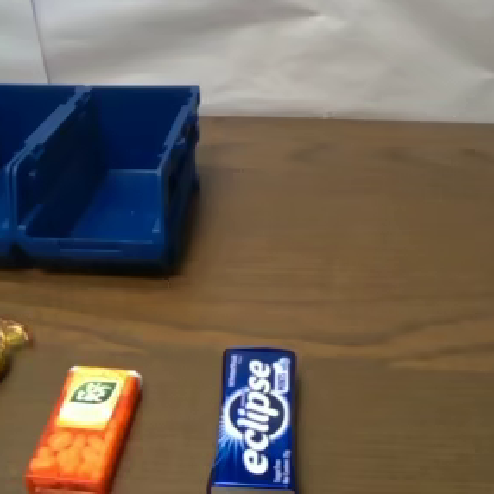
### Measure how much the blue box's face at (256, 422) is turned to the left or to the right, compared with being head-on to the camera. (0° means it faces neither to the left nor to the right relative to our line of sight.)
1 deg to the right

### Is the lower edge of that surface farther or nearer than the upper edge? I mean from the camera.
Nearer

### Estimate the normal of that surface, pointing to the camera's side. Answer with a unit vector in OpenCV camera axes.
(0.00, -0.80, -0.60)

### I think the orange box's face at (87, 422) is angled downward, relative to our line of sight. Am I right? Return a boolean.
False

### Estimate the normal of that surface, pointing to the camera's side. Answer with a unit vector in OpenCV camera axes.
(0.00, -0.80, -0.60)

